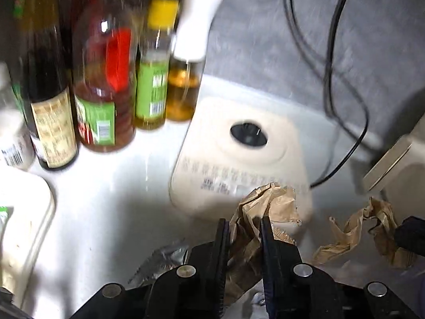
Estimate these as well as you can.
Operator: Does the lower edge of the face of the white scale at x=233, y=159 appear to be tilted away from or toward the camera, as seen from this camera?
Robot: Toward
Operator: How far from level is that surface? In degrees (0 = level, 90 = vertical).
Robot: 1°
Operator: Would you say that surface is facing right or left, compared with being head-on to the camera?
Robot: Right
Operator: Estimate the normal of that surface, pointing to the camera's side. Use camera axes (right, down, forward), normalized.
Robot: x=0.20, y=-0.70, z=-0.69
